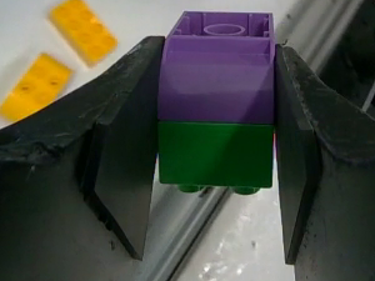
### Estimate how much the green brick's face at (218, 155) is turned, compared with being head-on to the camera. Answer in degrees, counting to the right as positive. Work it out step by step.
Normal (right, down, forward): x=-0.13, y=0.49, z=-0.86
Result: -5

